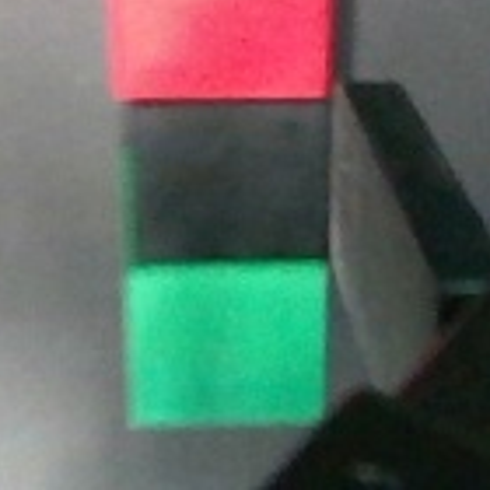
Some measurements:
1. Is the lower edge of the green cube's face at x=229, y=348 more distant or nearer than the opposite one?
More distant
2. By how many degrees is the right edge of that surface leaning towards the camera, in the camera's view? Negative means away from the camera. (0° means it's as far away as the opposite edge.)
1
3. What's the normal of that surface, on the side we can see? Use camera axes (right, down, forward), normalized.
(-0.01, 0.54, -0.84)
